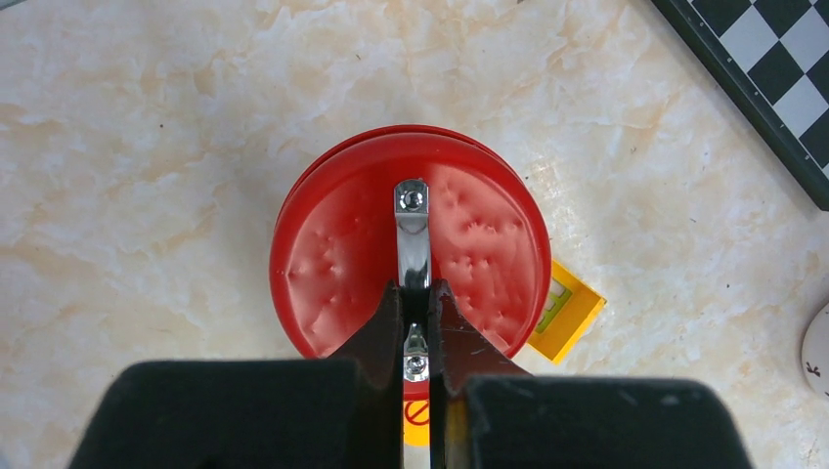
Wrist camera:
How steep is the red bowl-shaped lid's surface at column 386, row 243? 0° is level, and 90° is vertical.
6 deg
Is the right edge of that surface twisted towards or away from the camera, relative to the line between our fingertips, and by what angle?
Away by 9 deg
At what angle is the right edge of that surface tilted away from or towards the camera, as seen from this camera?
Away by 5 deg
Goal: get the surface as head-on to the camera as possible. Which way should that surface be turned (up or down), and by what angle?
Turn it up by 15 deg
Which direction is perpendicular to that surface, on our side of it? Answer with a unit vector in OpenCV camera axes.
x=0.14, y=0.23, z=-0.96
